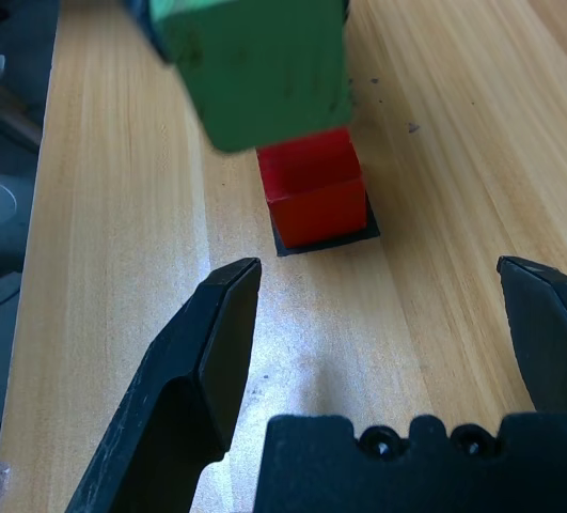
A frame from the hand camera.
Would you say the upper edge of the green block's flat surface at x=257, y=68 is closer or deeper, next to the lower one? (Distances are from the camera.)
closer

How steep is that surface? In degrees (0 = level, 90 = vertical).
83°

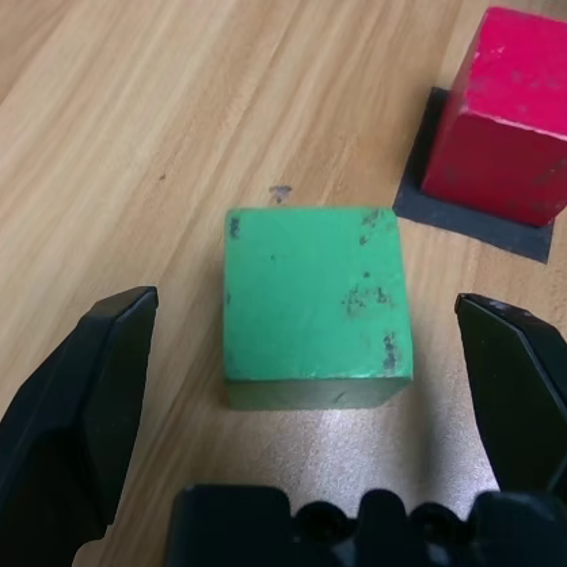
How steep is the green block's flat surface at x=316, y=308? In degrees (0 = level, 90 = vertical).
1°

